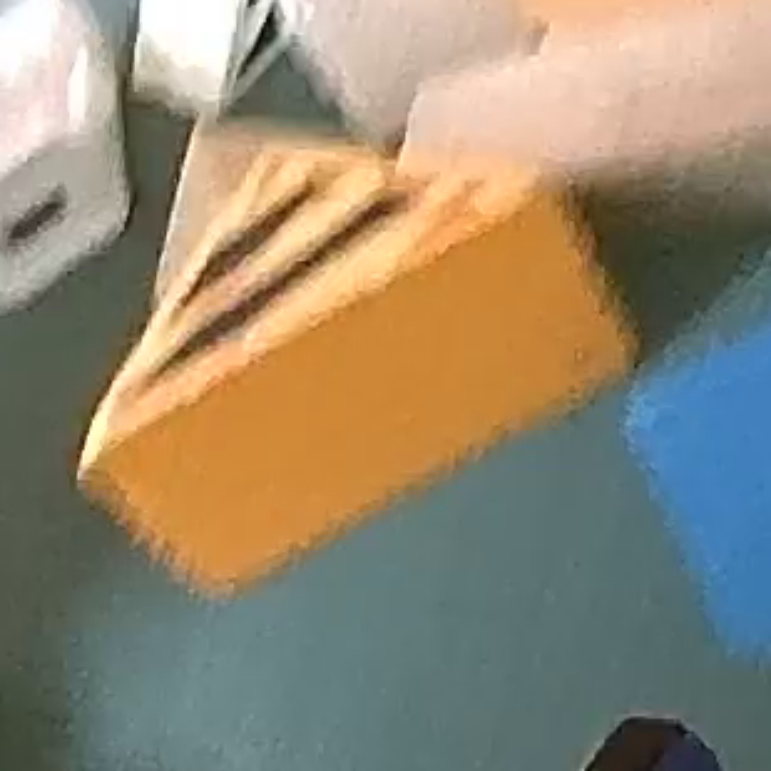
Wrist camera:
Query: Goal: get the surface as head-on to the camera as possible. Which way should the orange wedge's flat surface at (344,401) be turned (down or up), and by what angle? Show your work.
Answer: Normal (right, down, forward): (0.31, 0.54, -0.78)
Result: Turn it up by 35 degrees
